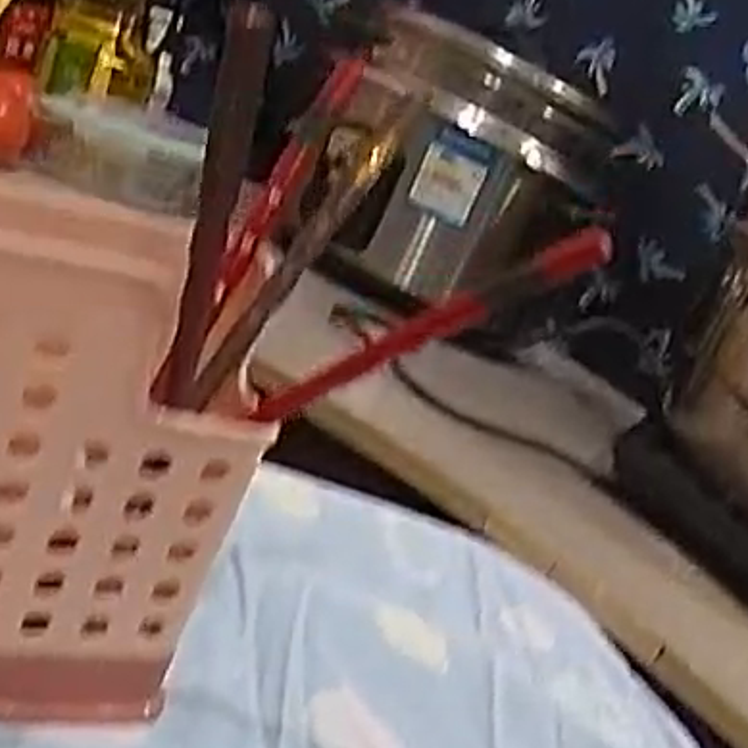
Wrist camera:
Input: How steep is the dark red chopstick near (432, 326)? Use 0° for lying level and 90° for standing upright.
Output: 56°.
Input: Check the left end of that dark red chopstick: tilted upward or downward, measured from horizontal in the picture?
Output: Down.
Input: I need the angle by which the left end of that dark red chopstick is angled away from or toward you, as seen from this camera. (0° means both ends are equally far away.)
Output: Away by 7°.
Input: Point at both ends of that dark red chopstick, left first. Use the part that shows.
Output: (249, 420) and (615, 242)
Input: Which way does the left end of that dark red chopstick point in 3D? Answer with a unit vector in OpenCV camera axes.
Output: x=-0.86, y=0.48, z=0.18
